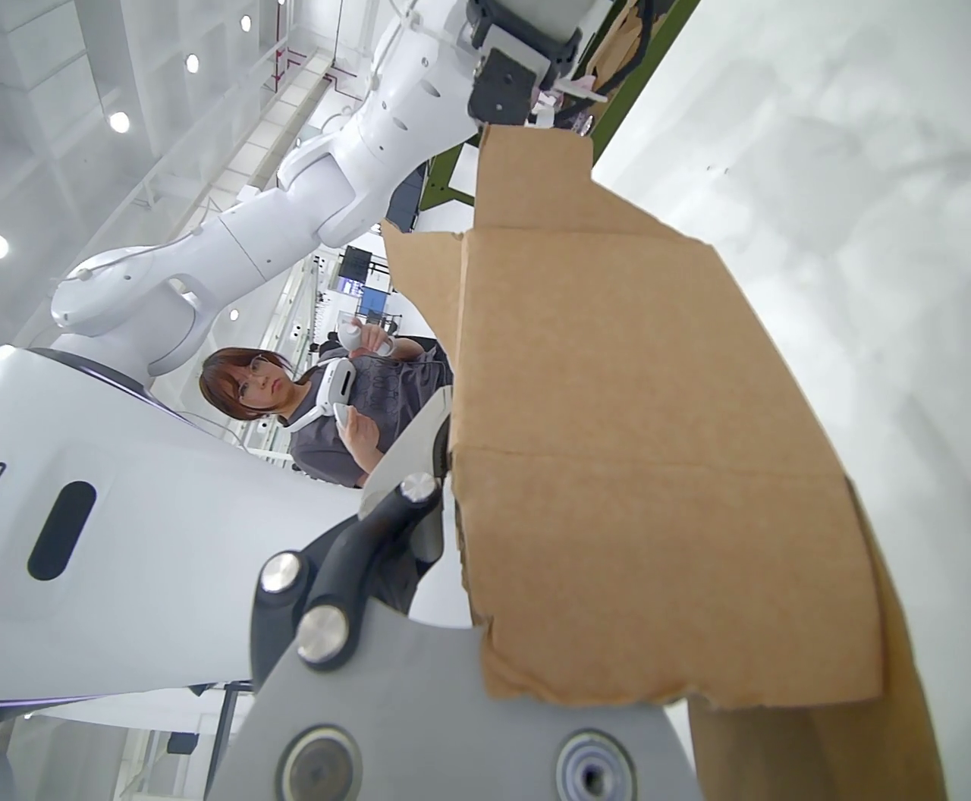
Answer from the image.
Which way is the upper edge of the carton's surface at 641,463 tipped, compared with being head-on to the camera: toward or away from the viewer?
away
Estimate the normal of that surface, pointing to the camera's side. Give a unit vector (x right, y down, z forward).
(0.07, -0.56, -0.83)
